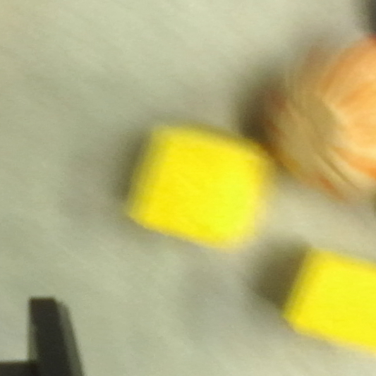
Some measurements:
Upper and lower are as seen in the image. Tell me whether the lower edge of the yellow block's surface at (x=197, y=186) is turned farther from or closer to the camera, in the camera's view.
farther from the camera
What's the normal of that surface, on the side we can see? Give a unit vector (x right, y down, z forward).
(-0.12, 0.21, -0.97)
